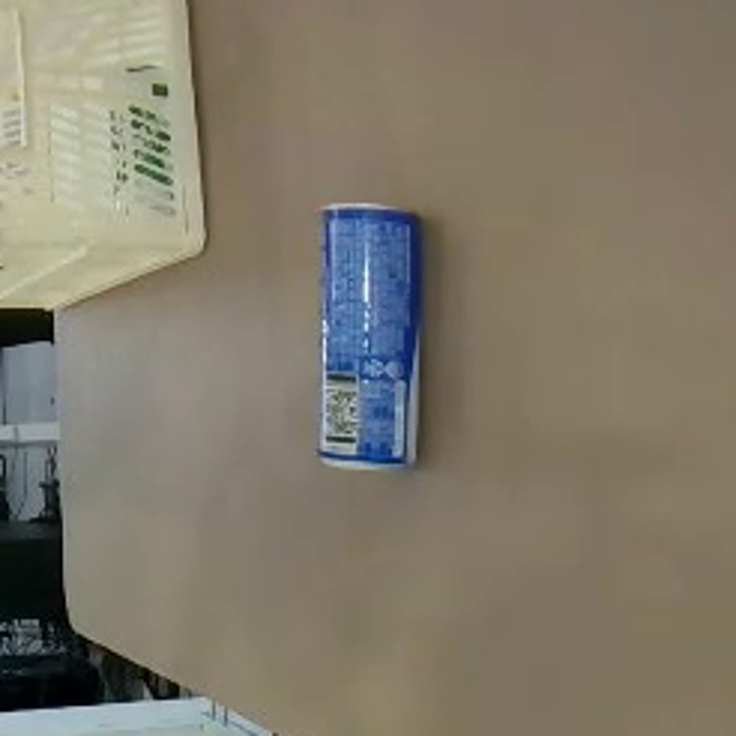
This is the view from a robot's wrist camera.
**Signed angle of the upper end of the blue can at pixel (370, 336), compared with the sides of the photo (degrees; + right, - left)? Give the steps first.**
Ends: upper (369, 204); lower (367, 468)
Result: 1

